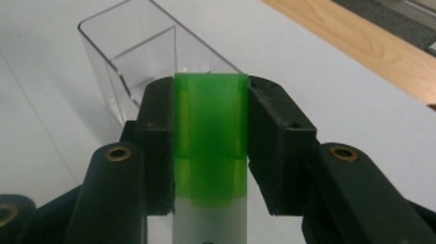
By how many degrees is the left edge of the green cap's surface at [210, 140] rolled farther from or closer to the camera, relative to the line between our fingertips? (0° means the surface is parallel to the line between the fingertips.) 0°
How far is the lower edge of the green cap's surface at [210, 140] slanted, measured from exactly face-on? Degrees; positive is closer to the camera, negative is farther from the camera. -4
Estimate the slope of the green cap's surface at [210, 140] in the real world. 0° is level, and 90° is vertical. 33°
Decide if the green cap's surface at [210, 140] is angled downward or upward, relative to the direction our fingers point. up
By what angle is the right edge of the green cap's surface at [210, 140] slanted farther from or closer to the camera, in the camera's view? 5° farther
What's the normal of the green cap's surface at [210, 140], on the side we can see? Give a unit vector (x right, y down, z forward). x=0.11, y=0.01, z=-0.99
